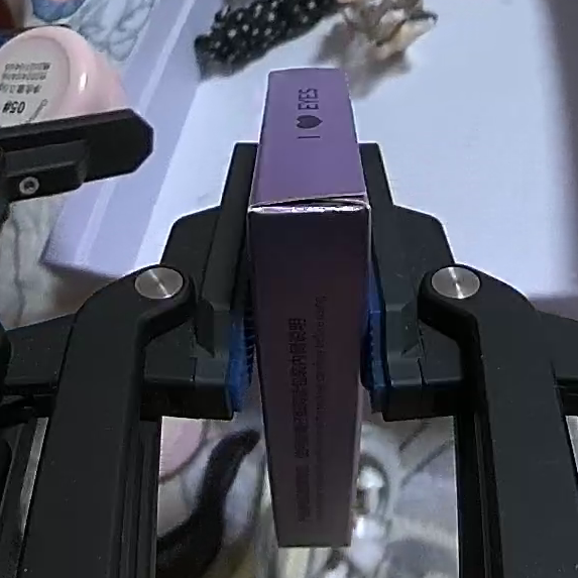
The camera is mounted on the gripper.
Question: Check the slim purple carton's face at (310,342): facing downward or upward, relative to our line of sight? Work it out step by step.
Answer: Normal (right, down, forward): (-0.04, 0.66, -0.75)
Result: downward

